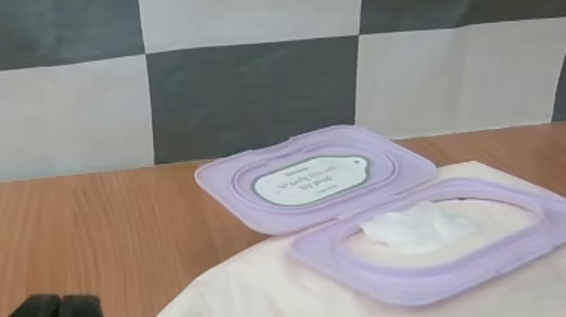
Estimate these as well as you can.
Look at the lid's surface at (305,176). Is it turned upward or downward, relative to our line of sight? upward
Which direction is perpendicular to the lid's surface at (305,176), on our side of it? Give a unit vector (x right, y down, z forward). x=0.05, y=-0.88, z=-0.48
